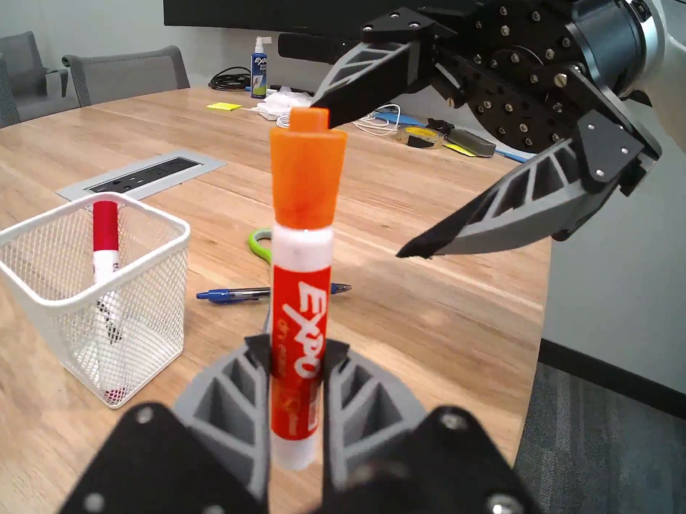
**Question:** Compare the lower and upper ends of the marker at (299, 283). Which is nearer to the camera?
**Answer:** Upper.

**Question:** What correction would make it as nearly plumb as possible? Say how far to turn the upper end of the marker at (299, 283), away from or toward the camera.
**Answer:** Turn it toward the camera by 9°.

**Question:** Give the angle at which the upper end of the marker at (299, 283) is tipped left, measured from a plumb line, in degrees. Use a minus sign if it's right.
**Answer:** 3

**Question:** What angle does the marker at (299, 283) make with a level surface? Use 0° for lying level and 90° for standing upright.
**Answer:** 81°.

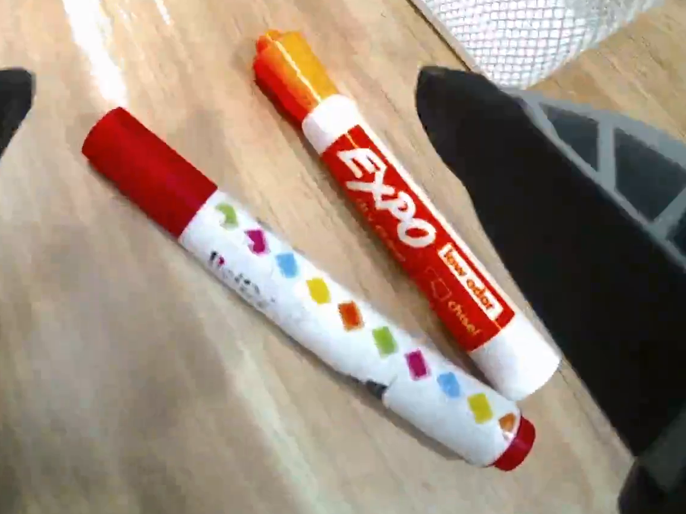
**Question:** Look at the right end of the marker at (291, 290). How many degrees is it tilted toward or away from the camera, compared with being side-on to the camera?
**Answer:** Away by 6°.

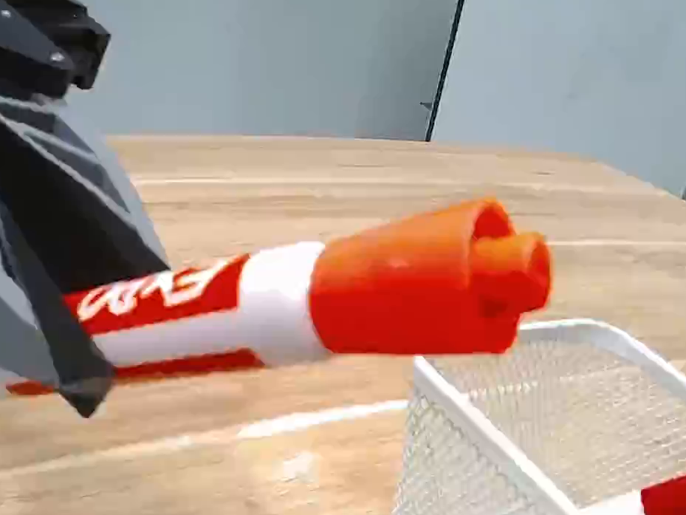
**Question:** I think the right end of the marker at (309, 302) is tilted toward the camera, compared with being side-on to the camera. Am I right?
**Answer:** Yep.

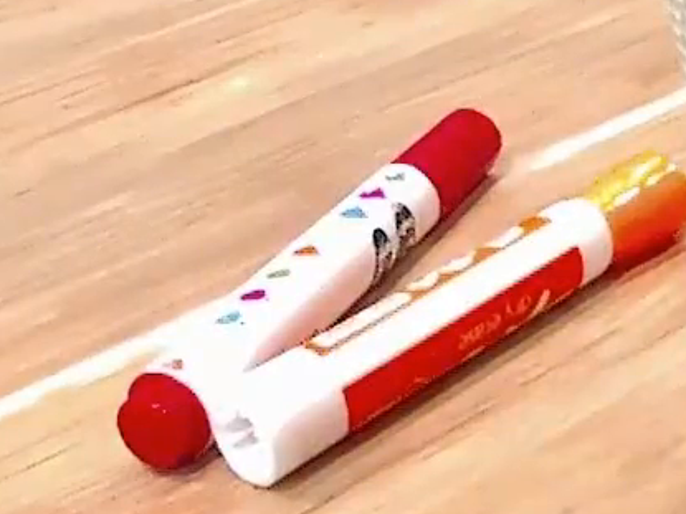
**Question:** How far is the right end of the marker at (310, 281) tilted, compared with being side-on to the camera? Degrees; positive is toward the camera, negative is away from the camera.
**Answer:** -50

